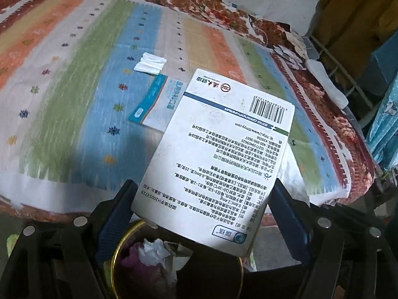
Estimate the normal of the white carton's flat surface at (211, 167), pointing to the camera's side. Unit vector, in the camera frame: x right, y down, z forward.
x=-0.03, y=-0.25, z=-0.97
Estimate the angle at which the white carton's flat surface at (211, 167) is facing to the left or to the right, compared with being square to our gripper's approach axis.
Left by 2°
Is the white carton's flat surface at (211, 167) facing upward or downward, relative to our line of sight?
Up
